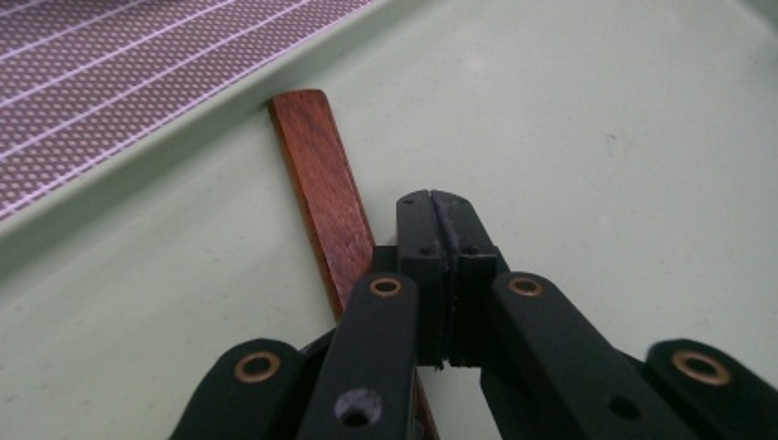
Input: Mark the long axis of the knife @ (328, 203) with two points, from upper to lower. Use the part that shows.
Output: (295, 90) and (359, 311)
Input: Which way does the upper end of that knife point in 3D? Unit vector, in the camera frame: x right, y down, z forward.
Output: [-0.30, -0.91, 0.28]
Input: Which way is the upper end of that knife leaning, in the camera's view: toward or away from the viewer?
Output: away from the viewer
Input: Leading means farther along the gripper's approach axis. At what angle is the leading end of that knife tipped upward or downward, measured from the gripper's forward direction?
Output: 55° upward
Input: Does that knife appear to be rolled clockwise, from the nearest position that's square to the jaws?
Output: nope
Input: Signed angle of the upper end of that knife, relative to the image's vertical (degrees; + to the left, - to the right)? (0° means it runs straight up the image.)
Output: 16
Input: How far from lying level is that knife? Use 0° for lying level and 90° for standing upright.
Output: 1°
